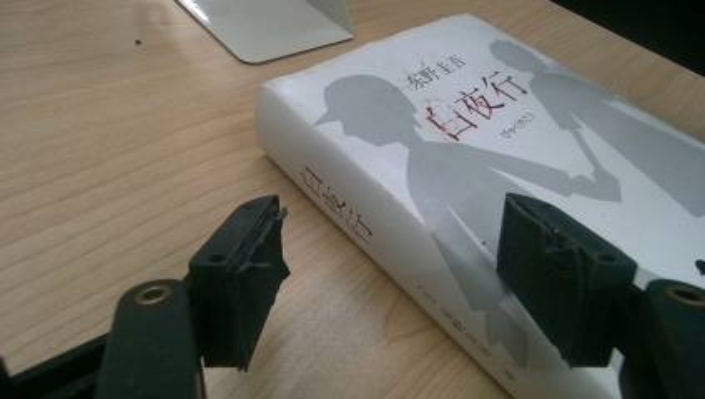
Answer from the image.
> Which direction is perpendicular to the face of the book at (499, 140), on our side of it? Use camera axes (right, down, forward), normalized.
x=0.18, y=-0.59, z=-0.78
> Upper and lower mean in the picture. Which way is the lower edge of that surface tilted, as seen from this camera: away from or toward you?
toward me
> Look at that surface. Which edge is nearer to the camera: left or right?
the left edge
